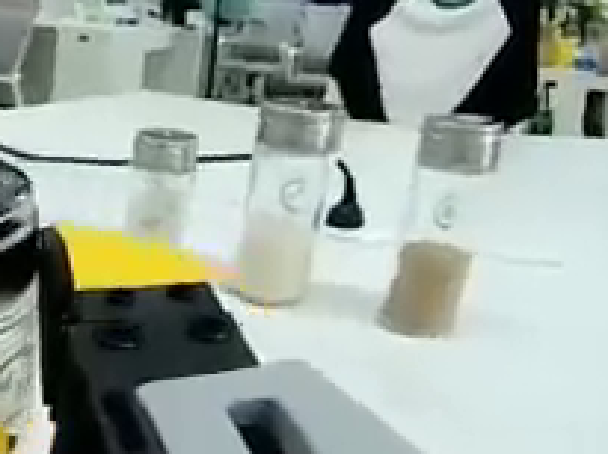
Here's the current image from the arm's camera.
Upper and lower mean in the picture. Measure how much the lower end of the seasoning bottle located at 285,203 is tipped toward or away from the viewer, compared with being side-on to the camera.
away by 16 degrees
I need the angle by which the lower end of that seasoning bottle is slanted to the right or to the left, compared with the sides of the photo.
left by 10 degrees
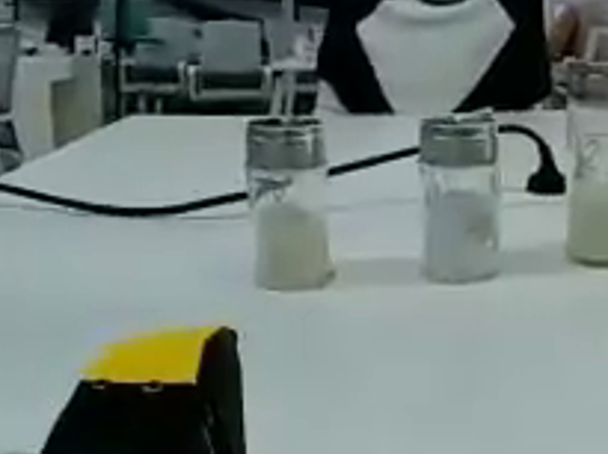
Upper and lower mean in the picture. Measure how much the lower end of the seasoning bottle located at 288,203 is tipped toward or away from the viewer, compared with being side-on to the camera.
away by 12 degrees
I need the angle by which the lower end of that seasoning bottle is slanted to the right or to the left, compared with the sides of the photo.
right by 5 degrees
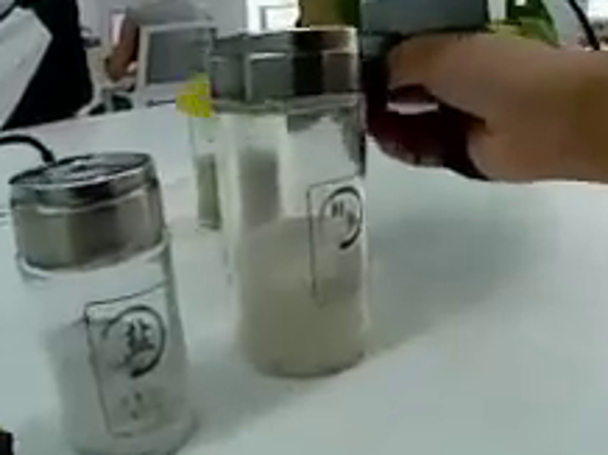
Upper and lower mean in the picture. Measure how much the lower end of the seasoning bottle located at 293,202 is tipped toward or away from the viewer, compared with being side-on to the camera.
away by 12 degrees
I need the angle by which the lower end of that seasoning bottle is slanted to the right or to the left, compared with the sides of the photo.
right by 3 degrees
